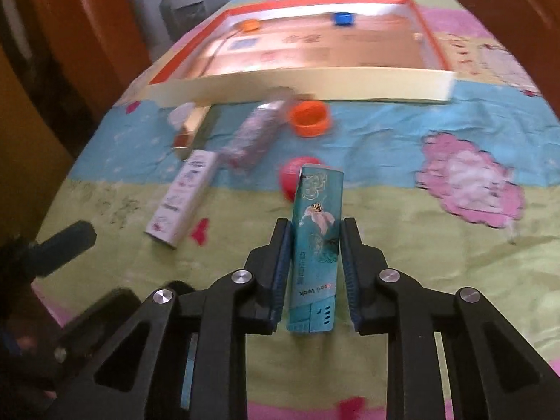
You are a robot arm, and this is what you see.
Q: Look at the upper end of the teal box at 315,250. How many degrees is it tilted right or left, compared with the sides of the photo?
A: 5 degrees right
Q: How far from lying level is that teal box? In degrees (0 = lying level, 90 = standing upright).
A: 22 degrees
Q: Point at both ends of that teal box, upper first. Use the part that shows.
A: 323,165 and 307,333
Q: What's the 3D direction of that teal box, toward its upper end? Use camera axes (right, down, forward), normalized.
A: (0.12, -0.99, 0.10)
